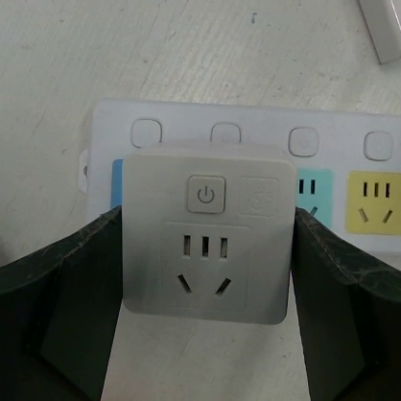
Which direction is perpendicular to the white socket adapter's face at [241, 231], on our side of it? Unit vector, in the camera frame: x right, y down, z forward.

[-0.11, 0.06, -0.99]

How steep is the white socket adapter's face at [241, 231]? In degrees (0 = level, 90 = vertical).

7°

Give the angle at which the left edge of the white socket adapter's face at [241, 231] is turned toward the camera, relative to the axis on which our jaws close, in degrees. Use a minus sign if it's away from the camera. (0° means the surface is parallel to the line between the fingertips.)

-2

